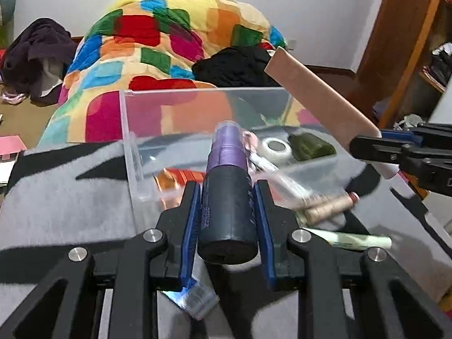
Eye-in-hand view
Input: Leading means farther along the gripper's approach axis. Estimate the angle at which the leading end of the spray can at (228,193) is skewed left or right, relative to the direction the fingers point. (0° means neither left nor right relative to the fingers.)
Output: 0°
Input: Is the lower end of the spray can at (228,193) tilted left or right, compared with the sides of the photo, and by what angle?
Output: 1° right
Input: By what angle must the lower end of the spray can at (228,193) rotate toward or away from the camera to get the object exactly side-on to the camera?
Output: turn it 46° away from the camera
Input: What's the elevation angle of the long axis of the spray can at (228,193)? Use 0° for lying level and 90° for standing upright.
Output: 1°
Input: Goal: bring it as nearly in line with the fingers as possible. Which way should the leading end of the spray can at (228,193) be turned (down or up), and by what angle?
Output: turn it 18° down
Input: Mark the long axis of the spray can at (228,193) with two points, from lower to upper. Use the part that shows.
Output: (229,265) and (227,121)
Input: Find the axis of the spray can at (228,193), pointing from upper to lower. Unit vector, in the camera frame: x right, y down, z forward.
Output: (0.00, 0.68, -0.73)
